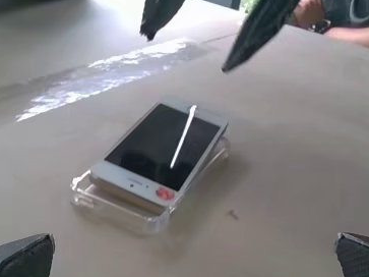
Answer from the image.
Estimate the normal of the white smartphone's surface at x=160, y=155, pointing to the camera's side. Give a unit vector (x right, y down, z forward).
[0.19, -0.81, -0.56]

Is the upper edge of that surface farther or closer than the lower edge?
Farther

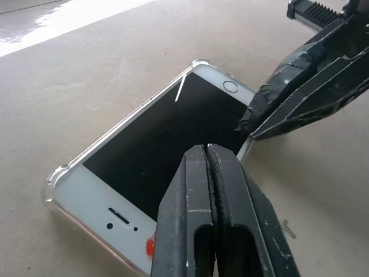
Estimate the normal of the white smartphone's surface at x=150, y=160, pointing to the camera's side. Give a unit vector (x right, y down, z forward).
[0.20, -0.57, -0.80]

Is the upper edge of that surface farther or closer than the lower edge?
Farther

